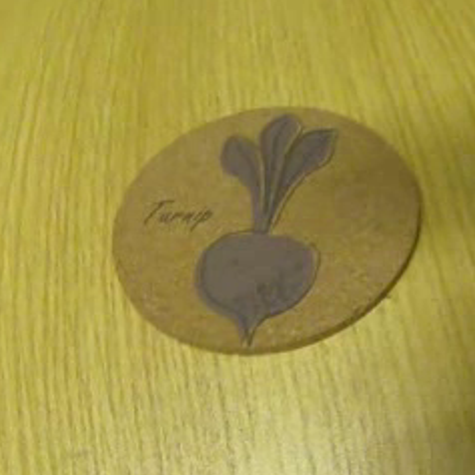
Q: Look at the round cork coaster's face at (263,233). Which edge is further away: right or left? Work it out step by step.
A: Normal (right, down, forward): [-0.23, -0.46, -0.86]
Result: left
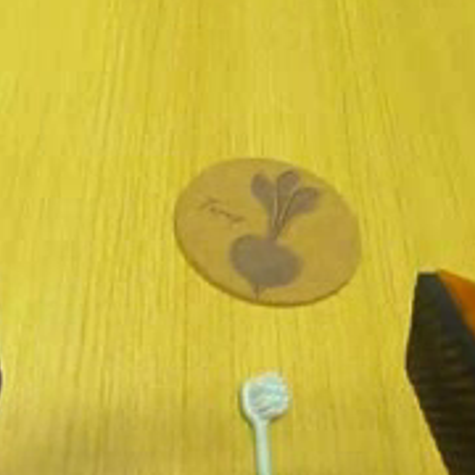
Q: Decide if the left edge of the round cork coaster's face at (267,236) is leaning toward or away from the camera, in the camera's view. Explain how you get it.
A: Normal (right, down, forward): [0.29, -0.53, -0.80]
Result: toward
